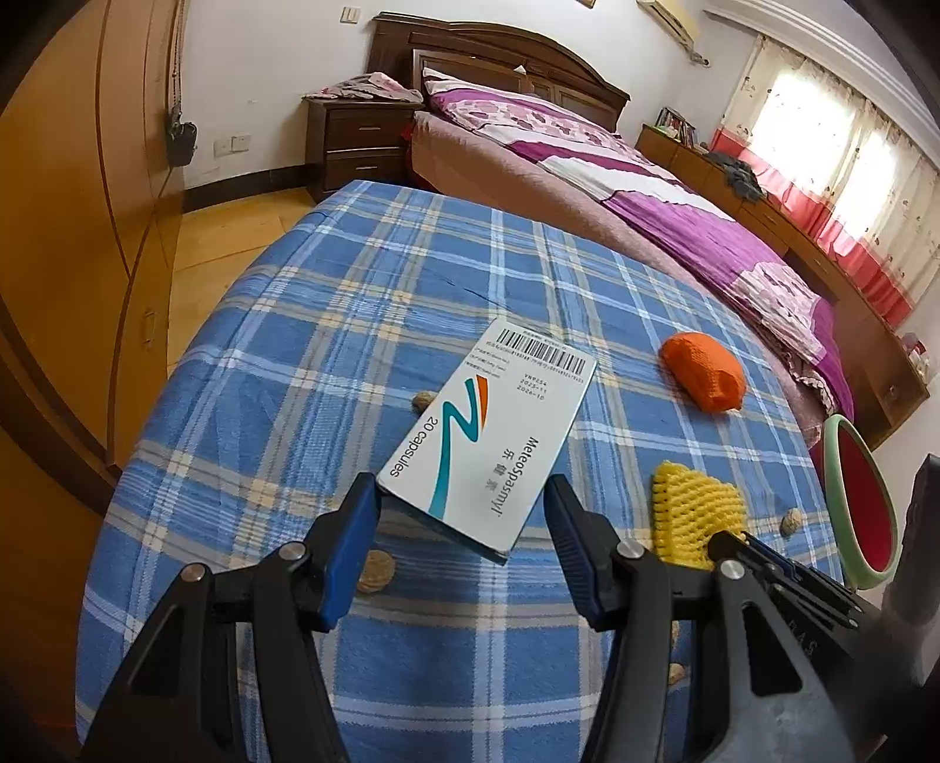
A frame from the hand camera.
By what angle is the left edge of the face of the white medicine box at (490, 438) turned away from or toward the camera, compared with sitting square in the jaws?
toward the camera by 2 deg
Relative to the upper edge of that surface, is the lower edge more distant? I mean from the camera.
no
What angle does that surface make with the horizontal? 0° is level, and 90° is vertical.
12 deg
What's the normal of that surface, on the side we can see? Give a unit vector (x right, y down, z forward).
[0.05, -0.61, -0.79]
